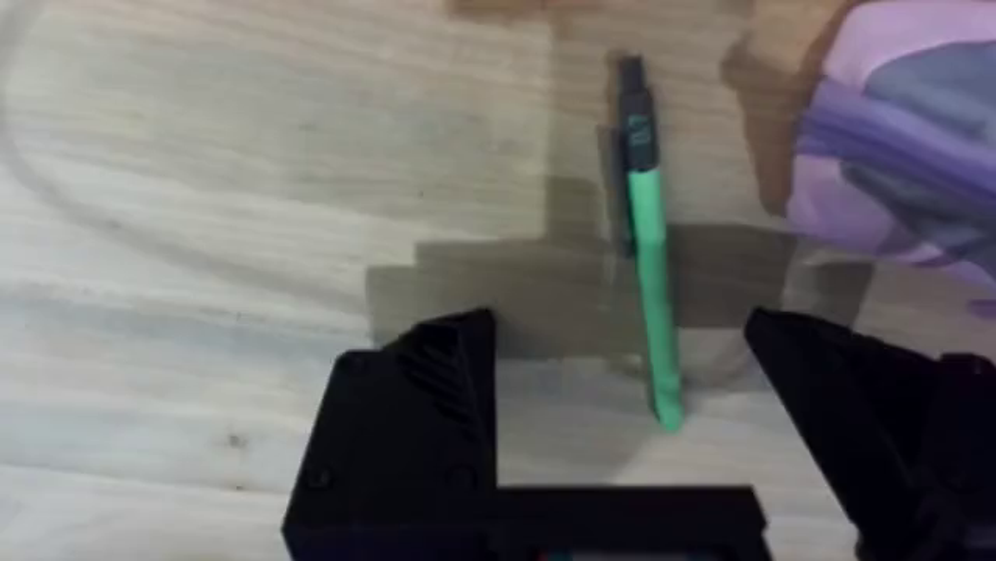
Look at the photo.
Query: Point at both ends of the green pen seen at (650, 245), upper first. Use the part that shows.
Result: (628, 56) and (672, 429)
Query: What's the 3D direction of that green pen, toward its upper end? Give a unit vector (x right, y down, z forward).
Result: [-0.24, -0.84, -0.48]
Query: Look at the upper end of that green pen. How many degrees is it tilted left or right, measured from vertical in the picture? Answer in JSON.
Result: {"direction": "left", "degrees": 7}
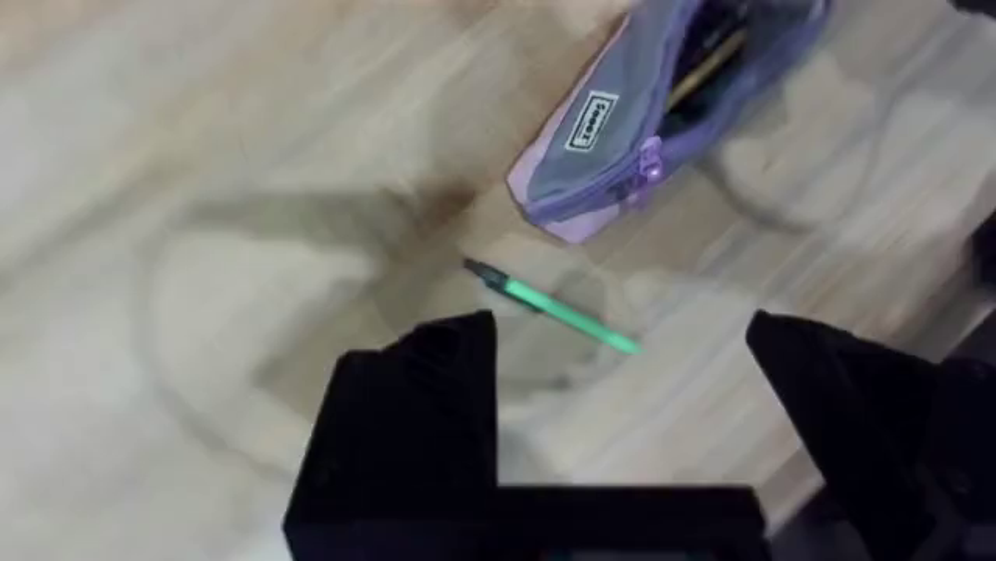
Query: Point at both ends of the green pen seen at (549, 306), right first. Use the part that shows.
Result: (638, 351) and (463, 262)
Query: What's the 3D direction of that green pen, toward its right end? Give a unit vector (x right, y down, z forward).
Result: [0.86, 0.44, 0.28]
